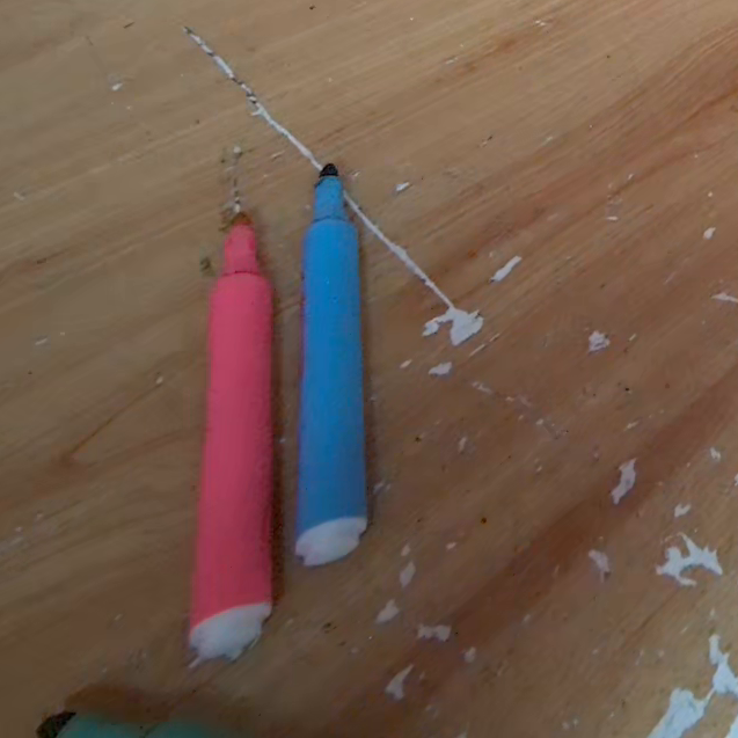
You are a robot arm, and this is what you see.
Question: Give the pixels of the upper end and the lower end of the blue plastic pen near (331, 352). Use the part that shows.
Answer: (330, 164) and (333, 561)

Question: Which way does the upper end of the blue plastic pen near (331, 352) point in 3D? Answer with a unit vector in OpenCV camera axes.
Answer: [-0.13, -0.88, 0.46]

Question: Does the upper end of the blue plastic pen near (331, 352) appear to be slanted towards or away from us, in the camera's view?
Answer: Away from us.

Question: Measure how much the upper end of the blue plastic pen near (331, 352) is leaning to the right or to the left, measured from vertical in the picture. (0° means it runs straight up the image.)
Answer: 0°.

